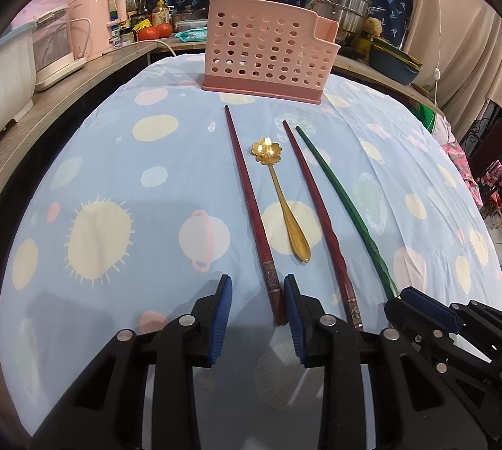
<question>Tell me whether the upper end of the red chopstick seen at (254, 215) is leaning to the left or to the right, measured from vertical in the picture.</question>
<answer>left</answer>
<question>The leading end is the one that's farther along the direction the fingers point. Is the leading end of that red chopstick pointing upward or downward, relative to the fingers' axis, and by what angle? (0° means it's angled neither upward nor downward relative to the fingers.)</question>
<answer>44° up</answer>
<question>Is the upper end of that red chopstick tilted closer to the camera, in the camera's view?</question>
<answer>no</answer>
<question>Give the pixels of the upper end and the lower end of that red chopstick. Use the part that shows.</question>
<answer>(225, 105) and (283, 324)</answer>
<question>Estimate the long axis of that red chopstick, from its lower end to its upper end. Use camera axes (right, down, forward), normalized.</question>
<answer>[-0.21, -0.84, 0.50]</answer>
